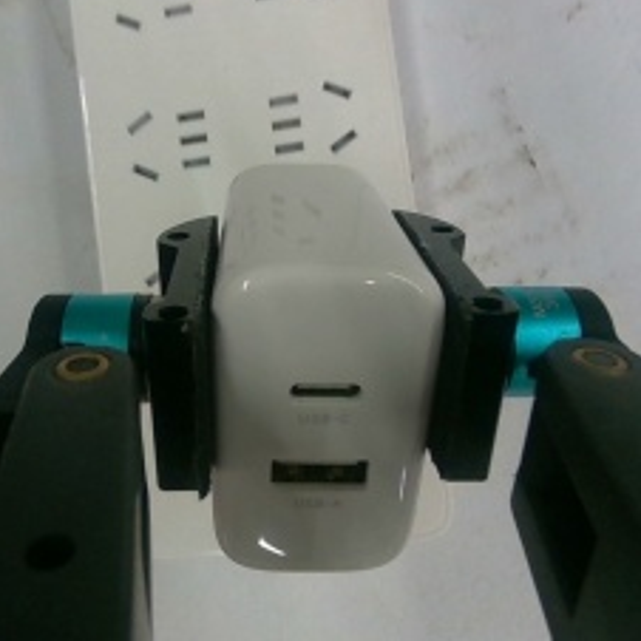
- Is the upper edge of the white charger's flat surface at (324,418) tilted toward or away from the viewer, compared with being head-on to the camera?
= toward
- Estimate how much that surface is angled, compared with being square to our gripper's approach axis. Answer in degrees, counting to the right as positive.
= -2
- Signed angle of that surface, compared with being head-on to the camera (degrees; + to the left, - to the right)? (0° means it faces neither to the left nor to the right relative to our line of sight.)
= -5
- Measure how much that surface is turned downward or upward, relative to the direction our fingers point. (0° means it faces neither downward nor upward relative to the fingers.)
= 2° down
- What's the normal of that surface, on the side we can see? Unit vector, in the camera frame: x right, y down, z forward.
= (0.07, 0.37, -0.93)
